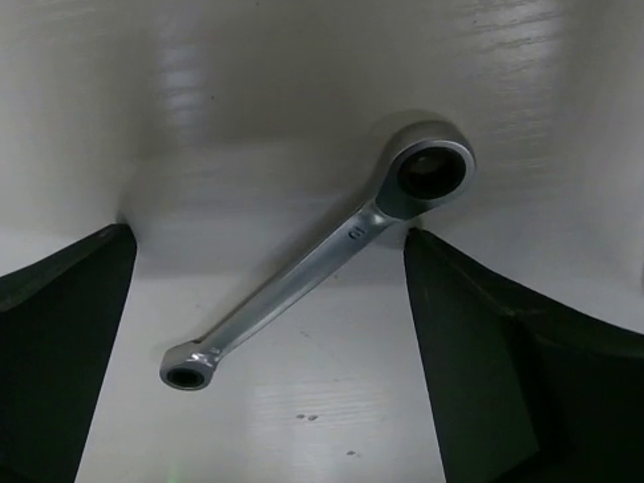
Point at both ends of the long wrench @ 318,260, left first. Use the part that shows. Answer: 166,385 and 465,138
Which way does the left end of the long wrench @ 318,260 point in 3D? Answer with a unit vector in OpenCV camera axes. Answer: [-0.64, 0.54, 0.55]
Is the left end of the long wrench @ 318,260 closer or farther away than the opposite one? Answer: farther away
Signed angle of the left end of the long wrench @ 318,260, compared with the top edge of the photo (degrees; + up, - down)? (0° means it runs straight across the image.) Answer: -40
